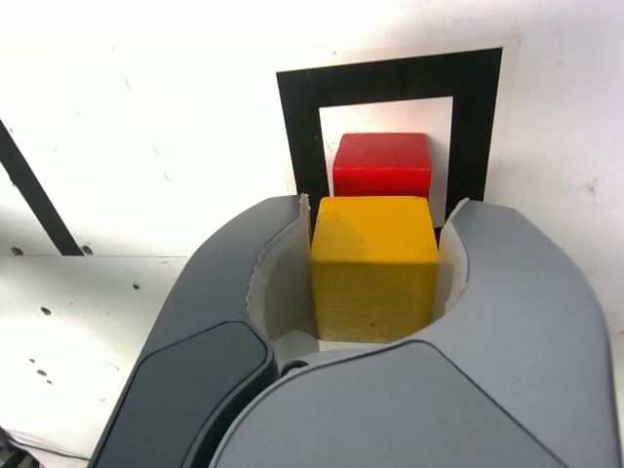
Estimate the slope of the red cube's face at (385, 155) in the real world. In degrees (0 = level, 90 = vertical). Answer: 90°
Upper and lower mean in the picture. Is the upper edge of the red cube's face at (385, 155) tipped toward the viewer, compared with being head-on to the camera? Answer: No
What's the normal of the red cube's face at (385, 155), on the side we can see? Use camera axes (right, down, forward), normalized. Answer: x=-0.07, y=-0.82, z=-0.57
